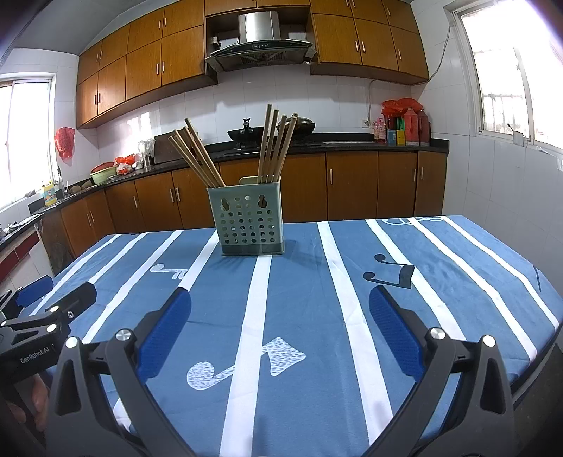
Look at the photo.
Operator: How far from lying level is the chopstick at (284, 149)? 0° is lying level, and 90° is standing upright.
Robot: 61°
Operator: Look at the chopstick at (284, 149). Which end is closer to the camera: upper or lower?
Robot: upper
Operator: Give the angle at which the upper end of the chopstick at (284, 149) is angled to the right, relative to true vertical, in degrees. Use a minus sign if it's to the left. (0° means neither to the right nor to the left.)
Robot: 20
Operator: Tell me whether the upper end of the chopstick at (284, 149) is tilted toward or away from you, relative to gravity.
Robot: toward
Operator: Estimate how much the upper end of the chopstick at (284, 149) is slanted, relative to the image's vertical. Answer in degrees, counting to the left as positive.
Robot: -17
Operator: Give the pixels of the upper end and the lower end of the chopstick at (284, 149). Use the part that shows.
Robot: (295, 115) and (274, 182)
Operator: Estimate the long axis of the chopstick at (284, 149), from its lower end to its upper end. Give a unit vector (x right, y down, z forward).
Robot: (0.25, -0.67, -0.70)
